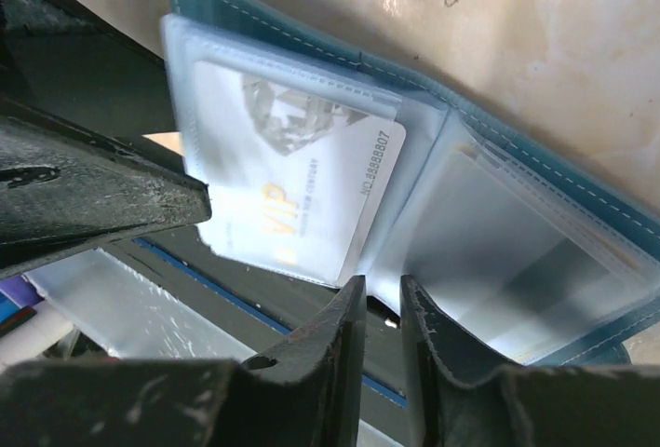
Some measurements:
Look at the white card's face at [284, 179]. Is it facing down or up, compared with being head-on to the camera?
Down
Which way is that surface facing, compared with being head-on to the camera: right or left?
Left
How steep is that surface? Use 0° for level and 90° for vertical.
21°
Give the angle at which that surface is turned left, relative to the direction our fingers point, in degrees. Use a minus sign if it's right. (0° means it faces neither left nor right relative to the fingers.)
9
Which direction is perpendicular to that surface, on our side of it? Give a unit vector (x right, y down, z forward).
[-0.26, 0.71, -0.65]
